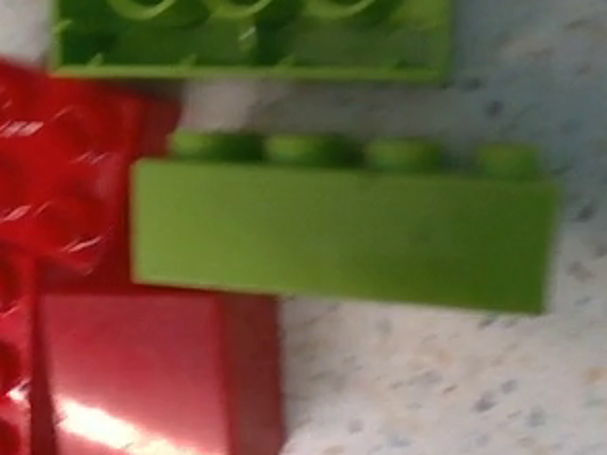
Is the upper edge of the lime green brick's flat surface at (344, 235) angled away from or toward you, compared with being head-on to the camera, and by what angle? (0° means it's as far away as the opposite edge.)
Toward by 6 degrees

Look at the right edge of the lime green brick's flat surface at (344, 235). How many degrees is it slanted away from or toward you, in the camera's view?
Toward by 12 degrees

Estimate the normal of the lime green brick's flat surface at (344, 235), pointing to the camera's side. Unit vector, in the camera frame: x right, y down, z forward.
x=-0.26, y=0.10, z=-0.96

